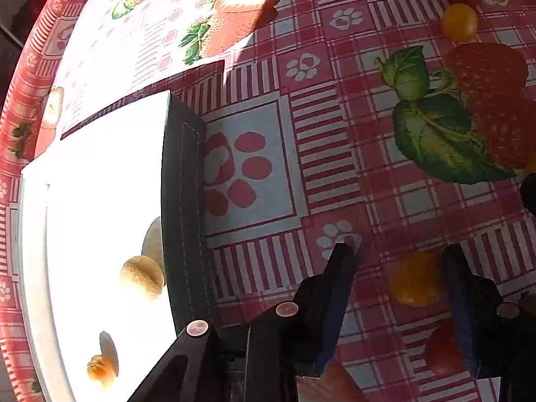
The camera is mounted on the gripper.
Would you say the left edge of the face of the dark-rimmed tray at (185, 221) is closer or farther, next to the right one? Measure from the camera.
closer
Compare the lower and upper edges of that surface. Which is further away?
upper
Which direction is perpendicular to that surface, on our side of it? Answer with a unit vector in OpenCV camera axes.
(0.93, -0.17, -0.33)
